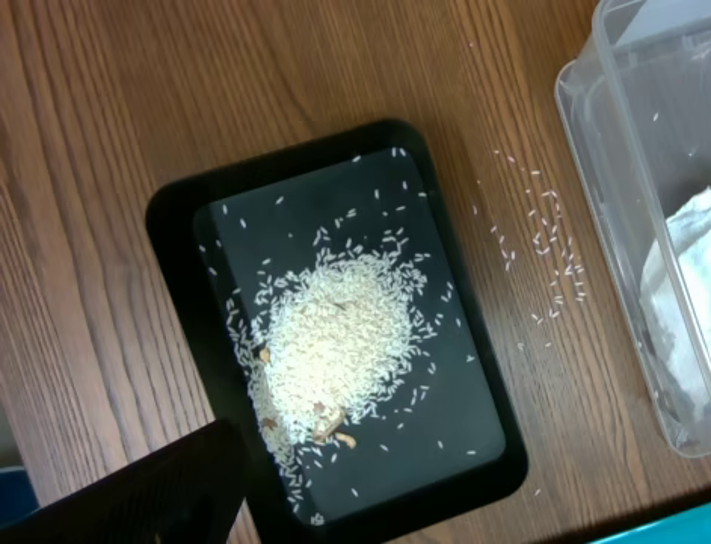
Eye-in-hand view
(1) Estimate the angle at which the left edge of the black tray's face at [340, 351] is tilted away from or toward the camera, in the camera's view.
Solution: 10 degrees away from the camera
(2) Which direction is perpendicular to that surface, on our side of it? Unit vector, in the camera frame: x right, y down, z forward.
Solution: x=-0.15, y=0.02, z=-0.99
